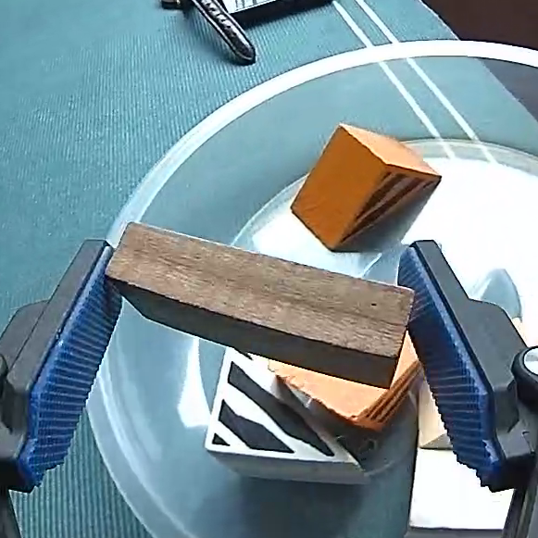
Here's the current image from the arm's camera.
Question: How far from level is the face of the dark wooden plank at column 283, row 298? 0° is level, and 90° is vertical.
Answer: 11 deg

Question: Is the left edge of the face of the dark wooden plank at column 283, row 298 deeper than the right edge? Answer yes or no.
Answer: yes

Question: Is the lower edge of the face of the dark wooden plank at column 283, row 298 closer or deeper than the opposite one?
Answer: closer

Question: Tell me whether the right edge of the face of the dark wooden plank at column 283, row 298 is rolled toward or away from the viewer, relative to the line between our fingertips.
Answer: toward the viewer

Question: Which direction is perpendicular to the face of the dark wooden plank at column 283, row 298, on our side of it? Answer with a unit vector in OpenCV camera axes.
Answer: [-0.16, -0.37, -0.92]

